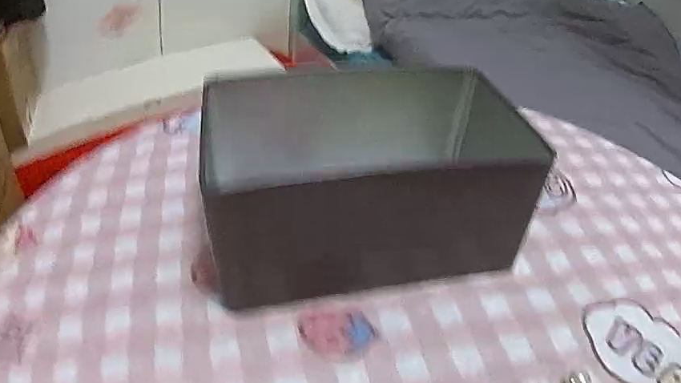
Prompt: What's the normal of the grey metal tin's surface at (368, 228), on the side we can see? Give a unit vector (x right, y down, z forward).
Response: x=0.22, y=0.60, z=-0.77

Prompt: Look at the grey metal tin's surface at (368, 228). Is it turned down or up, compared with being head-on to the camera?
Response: Down.

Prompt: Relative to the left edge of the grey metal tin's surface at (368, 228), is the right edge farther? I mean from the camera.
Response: Yes.

